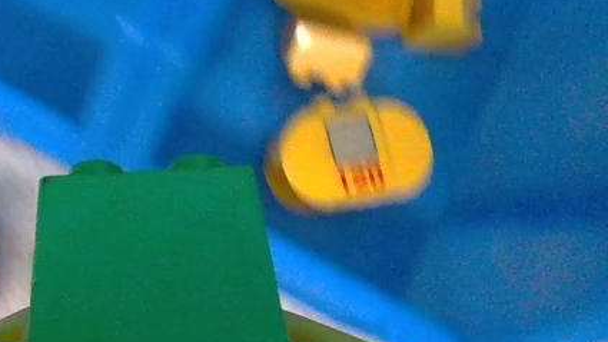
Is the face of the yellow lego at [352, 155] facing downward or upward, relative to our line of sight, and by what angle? Up by 8°.
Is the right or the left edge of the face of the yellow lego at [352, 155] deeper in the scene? Right.
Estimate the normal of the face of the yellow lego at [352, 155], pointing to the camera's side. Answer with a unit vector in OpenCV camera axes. (0.29, -0.10, -0.95)
